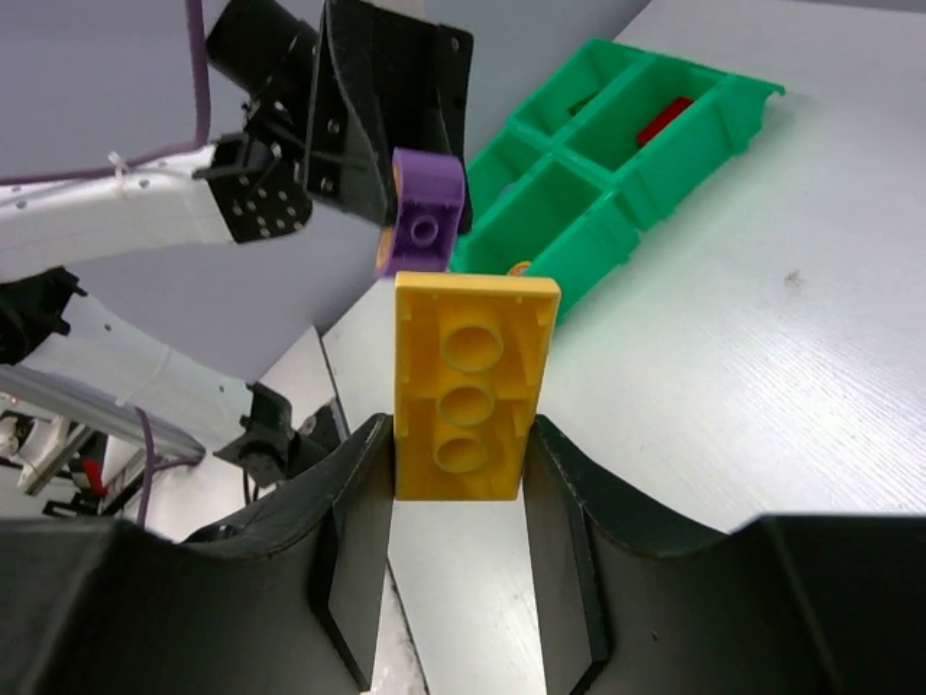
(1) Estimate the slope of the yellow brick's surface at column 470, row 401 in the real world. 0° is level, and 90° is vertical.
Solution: 77 degrees
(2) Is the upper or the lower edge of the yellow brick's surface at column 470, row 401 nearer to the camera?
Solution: upper
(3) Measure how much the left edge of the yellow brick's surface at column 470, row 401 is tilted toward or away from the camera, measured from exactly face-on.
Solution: toward by 5 degrees
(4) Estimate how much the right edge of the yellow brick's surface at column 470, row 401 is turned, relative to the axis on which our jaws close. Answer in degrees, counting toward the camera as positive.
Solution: -3
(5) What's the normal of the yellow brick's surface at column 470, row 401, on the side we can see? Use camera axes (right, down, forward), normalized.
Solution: x=0.05, y=0.54, z=-0.84
